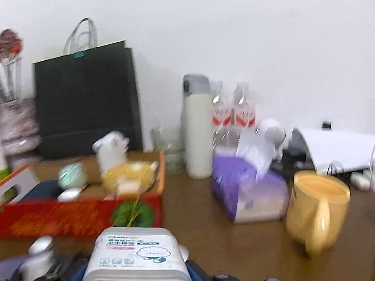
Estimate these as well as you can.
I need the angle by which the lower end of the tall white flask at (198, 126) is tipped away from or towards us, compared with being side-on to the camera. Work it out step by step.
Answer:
Ends: lower (199, 178); upper (194, 74)
Axis, upper to lower (right, down, forward): [0.04, 0.97, 0.22]
Result: Away by 10 deg.
